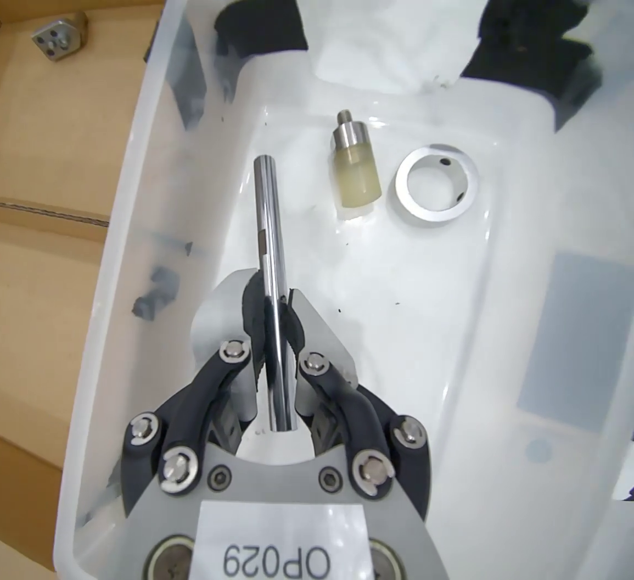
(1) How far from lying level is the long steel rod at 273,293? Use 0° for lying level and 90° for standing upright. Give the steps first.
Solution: Ends: upper 265,155; lower 282,431
Axis, lower to upper (right, down, forward): [-0.08, -0.99, 0.09]
Up: [0.00, -0.03, -1.00]
Result: 4°
